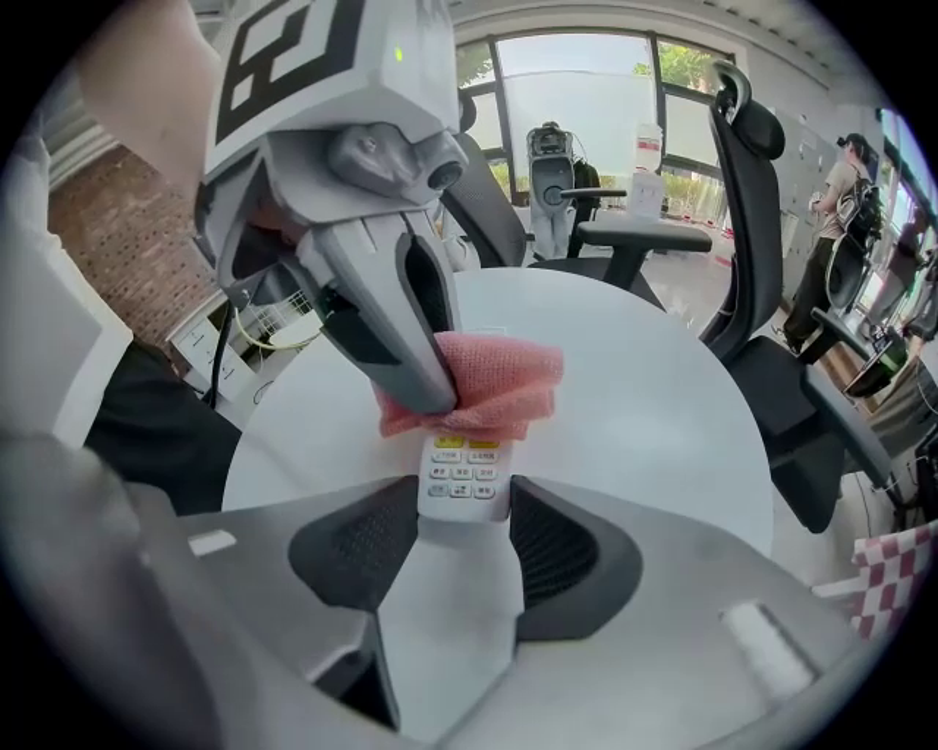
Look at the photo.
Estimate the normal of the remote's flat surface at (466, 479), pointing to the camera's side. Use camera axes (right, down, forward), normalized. x=-0.11, y=-0.68, z=-0.73
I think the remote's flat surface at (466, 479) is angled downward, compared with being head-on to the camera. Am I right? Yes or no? No
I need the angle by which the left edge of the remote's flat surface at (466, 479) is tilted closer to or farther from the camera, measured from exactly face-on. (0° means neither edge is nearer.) Farther by 7 degrees
